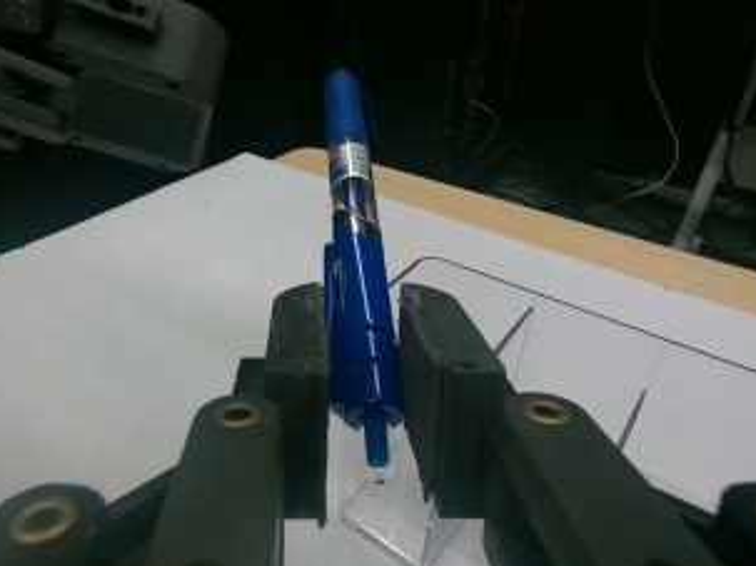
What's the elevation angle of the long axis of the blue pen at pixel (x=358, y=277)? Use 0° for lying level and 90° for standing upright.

17°

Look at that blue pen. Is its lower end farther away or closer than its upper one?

closer

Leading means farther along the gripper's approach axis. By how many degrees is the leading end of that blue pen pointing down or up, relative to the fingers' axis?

35° up

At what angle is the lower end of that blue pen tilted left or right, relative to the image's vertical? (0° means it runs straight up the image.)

4° right

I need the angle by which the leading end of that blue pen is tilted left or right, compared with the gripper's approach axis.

1° left

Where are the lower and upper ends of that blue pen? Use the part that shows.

(x=373, y=480) and (x=342, y=70)

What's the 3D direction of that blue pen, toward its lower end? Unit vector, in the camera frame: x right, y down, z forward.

x=0.08, y=0.78, z=-0.62

